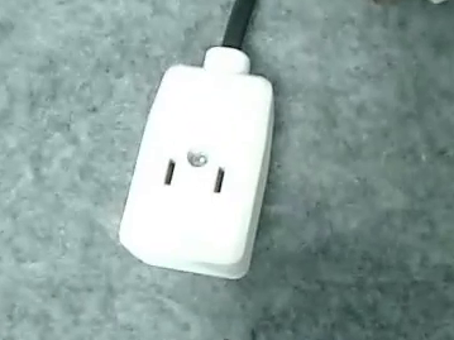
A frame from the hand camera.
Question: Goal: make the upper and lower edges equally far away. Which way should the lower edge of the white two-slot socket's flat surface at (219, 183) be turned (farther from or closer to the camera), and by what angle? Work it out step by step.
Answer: Normal (right, down, forward): [-0.11, -0.37, -0.92]
Result: turn it farther from the camera by 21°

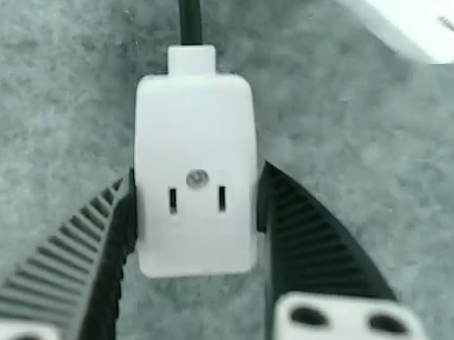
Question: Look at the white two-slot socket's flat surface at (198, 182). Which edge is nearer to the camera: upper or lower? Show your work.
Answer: Normal (right, down, forward): [0.08, 0.16, -0.98]
Result: the upper edge

